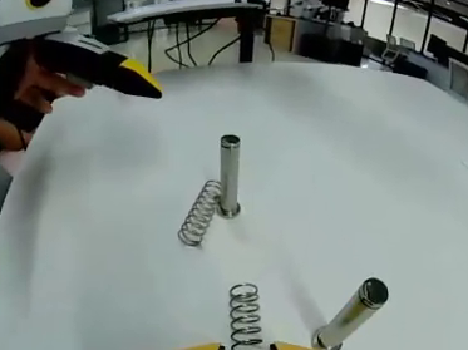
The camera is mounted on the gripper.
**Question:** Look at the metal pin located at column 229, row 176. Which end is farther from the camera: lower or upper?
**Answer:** The lower end

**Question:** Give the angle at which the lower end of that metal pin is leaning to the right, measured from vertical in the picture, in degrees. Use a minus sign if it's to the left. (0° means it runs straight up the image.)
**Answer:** -1

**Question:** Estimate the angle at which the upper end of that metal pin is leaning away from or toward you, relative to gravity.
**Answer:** Toward me by 2°

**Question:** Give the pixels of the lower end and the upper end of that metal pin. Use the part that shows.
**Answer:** column 228, row 217 and column 230, row 135

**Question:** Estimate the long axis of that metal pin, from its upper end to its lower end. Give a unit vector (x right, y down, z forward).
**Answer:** x=-0.03, y=0.79, z=0.61

